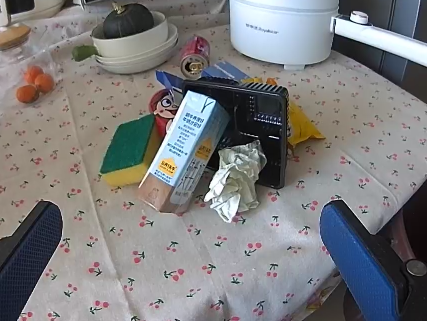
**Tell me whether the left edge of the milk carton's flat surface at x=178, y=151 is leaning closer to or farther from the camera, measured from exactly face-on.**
farther from the camera

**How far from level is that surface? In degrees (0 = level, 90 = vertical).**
37°

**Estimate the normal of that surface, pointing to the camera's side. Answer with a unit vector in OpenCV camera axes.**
[-0.32, -0.20, -0.93]

